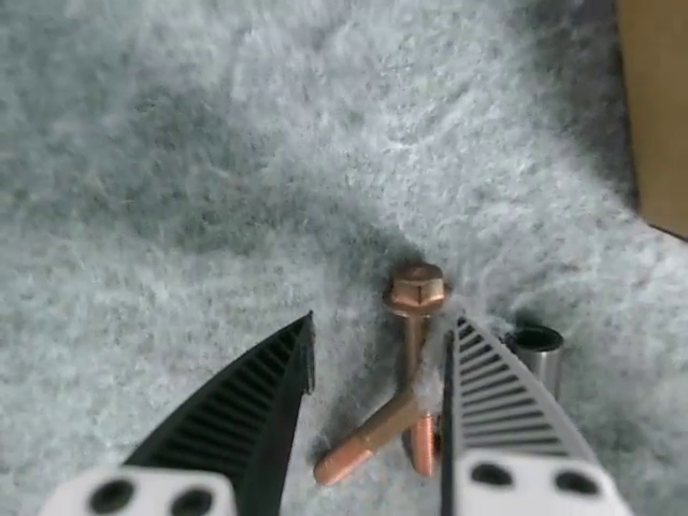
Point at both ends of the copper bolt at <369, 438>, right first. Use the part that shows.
<418, 397> and <317, 481>
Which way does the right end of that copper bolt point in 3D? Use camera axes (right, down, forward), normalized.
x=0.62, y=-0.68, z=-0.40
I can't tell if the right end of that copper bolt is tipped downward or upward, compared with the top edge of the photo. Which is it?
up
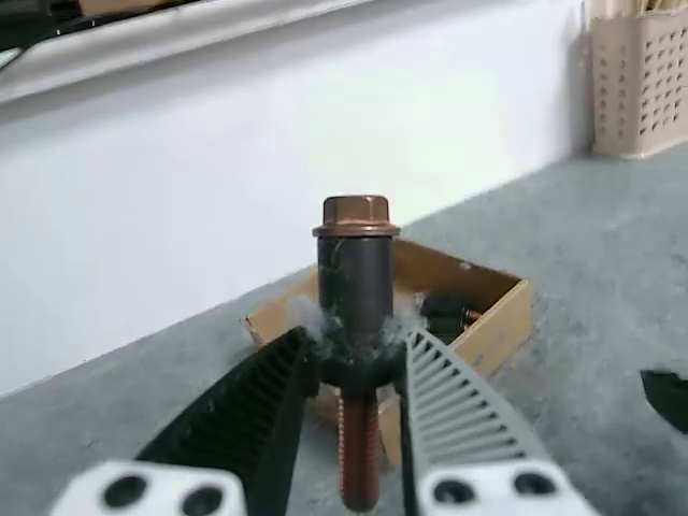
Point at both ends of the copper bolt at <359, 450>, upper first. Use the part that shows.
<357, 393> and <361, 512>
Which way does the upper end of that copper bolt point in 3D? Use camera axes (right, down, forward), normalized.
x=-0.04, y=-0.99, z=-0.17
